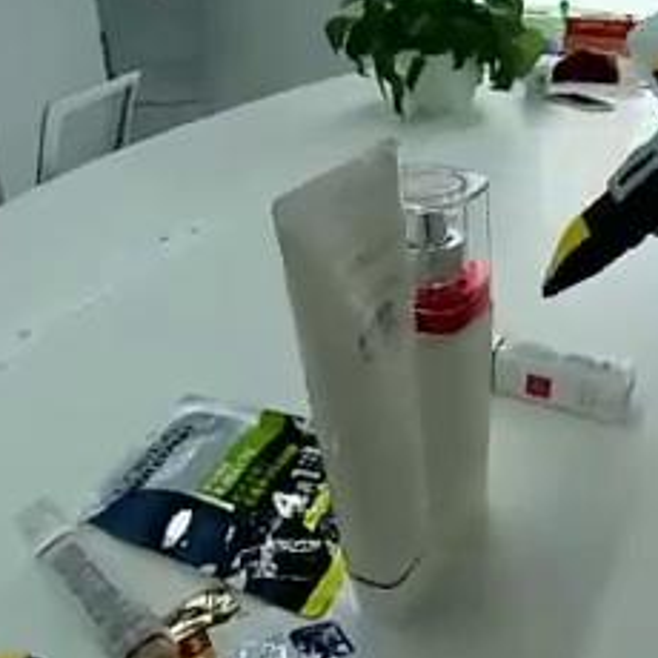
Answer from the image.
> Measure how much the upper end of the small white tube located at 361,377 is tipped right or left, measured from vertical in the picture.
Left by 8 degrees
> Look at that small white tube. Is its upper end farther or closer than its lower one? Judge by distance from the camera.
Closer
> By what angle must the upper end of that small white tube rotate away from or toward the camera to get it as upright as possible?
Turn it toward the camera by 2 degrees
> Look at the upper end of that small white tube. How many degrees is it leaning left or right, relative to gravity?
Left by 1 degree
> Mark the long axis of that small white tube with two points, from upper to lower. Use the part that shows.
331,148 and 397,606
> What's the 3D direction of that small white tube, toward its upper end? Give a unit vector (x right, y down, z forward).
(-0.15, -0.87, -0.48)
